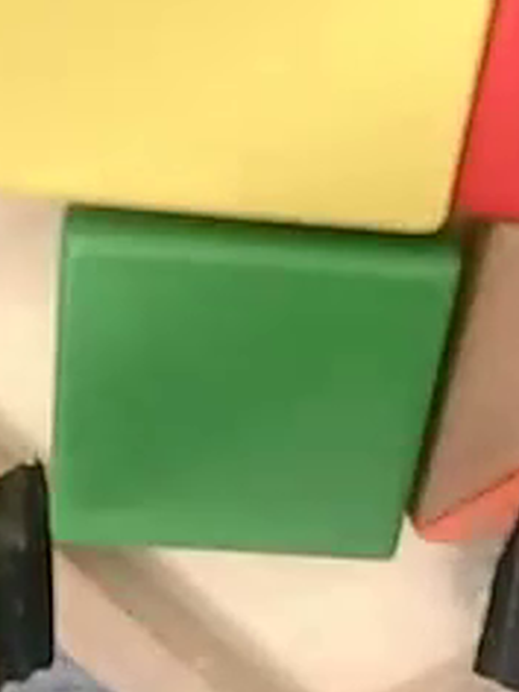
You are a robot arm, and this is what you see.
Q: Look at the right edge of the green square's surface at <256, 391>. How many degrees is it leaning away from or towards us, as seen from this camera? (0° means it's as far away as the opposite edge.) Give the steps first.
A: Normal (right, down, forward): [0.06, 0.52, -0.85]
Result: away by 4 degrees
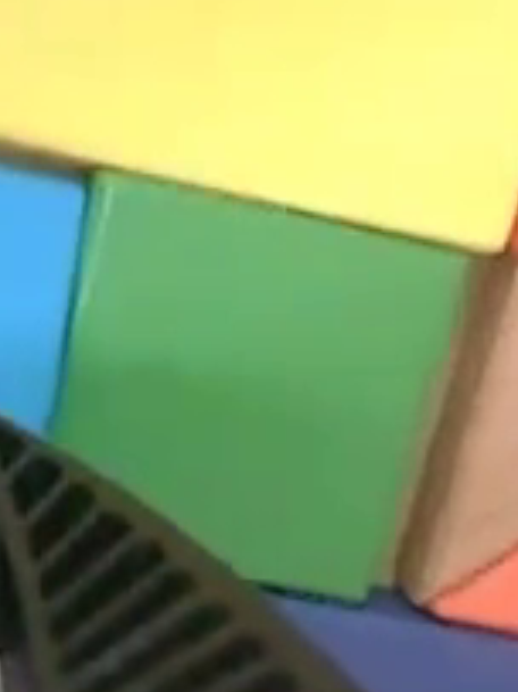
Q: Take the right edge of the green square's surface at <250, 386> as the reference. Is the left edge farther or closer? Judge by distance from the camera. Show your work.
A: Normal (right, down, forward): [0.21, 0.29, -0.94]
Result: closer
